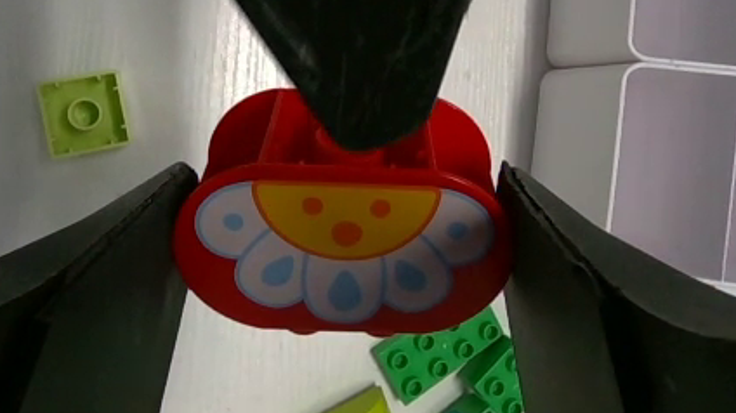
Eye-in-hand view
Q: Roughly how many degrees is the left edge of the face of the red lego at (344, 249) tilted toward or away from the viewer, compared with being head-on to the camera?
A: Away from the viewer by 2 degrees.
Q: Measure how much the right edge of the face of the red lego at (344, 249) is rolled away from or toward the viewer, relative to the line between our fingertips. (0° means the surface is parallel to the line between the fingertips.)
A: Away from the viewer by 1 degree.
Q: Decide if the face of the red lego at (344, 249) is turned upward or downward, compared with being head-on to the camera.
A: Downward.
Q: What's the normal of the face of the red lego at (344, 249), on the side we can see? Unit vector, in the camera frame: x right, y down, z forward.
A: [0.01, 0.52, -0.86]
